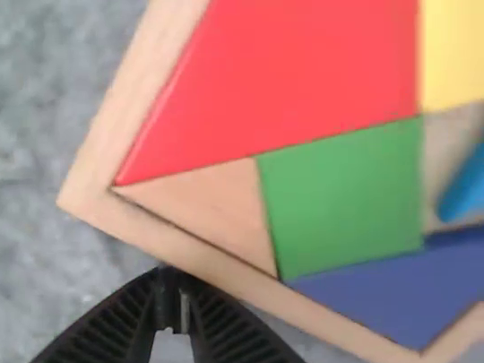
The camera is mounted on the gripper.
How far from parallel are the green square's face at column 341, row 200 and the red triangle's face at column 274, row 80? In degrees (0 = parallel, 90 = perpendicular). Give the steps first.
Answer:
Normal (right, down, forward): [0.06, 0.29, -0.95]
Other normal: [0.10, 0.30, -0.95]
Result: 2°
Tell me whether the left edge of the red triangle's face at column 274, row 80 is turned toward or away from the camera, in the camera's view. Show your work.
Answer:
Normal (right, down, forward): [0.10, 0.30, -0.95]
Result: toward the camera
